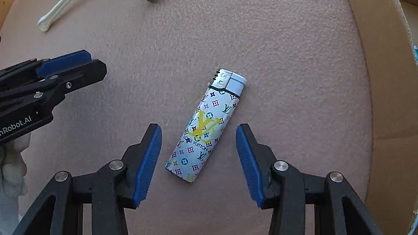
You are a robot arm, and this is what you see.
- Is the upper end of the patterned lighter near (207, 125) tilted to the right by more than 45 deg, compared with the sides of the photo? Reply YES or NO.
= NO
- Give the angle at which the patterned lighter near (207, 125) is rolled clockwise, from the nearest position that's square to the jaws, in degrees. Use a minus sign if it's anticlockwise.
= 31
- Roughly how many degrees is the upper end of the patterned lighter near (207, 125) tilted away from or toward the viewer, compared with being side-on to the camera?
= toward by 3 deg
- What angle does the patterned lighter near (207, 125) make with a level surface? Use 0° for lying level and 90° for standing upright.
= 1 deg
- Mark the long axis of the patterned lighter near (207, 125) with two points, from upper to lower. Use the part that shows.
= (235, 72) and (177, 176)
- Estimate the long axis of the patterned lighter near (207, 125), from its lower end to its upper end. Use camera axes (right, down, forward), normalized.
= (0.48, -0.88, -0.01)
